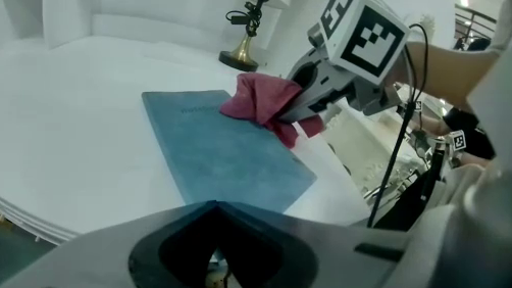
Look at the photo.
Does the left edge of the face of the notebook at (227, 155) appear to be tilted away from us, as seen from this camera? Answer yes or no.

no

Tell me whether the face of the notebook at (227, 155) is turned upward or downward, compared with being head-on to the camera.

up

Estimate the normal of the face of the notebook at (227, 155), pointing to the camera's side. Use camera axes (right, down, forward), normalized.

(0.41, -0.69, -0.60)

